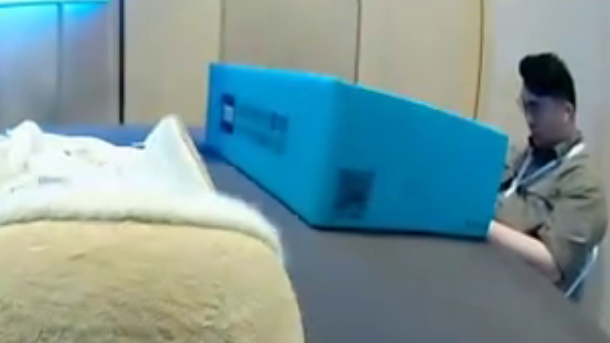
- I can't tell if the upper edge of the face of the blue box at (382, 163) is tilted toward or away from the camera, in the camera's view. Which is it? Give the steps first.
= Normal (right, down, forward): (0.49, 0.27, -0.83)
Result: toward the camera
